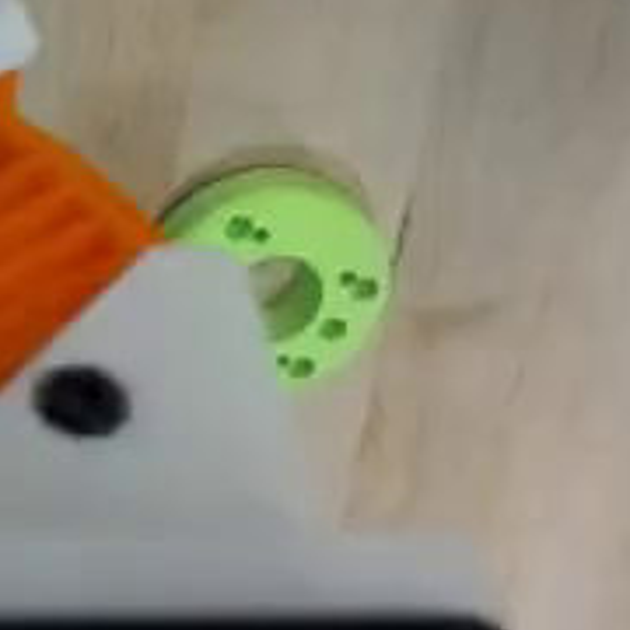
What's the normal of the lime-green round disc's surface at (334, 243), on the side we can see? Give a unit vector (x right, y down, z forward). (0.38, 0.55, -0.74)
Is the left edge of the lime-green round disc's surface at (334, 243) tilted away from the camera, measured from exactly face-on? No
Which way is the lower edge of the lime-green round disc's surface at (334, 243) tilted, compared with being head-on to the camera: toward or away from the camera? Away
